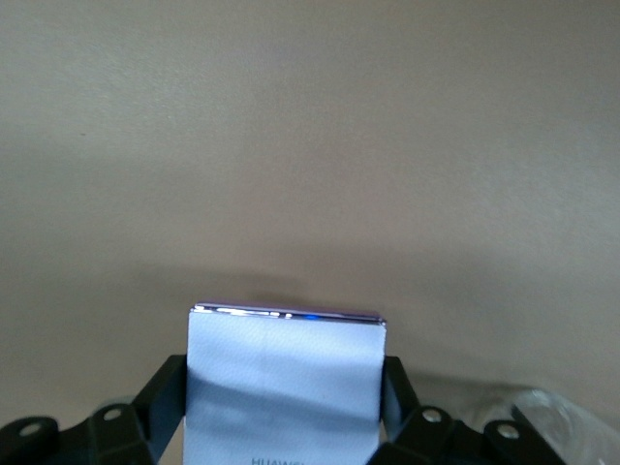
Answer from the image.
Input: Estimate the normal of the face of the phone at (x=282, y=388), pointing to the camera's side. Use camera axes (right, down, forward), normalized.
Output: [-0.04, -0.03, -1.00]
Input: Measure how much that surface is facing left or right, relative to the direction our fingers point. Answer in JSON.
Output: {"direction": "left", "degrees": 2}
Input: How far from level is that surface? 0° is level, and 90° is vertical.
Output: 9°.
